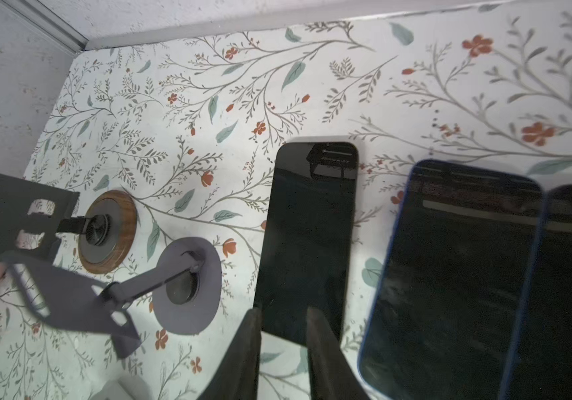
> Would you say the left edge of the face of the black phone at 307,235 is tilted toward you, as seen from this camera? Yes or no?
No
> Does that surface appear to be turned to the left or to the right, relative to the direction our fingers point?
To the left
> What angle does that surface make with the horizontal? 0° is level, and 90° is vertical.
1 degree
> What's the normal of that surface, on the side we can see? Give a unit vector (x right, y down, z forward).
x=-0.36, y=-0.20, z=-0.91
